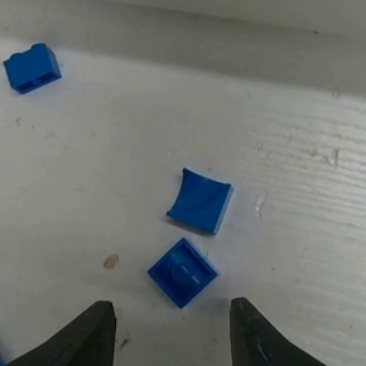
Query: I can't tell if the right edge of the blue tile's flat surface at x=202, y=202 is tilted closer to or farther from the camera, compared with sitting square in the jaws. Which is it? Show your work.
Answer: Normal (right, down, forward): (-0.43, -0.29, -0.85)
Line between the fingertips: (1.00, -0.01, -0.02)
Result: closer
